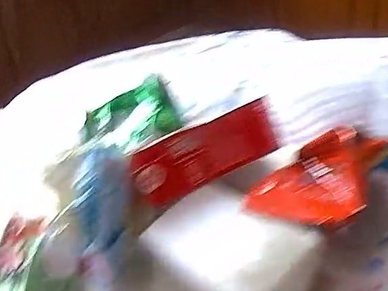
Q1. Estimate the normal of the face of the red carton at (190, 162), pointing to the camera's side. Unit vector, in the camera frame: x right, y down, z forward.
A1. (0.19, -0.20, -0.96)

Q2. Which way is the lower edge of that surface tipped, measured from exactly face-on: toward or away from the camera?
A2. Toward.

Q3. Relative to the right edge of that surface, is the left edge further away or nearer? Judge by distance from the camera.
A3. Nearer.

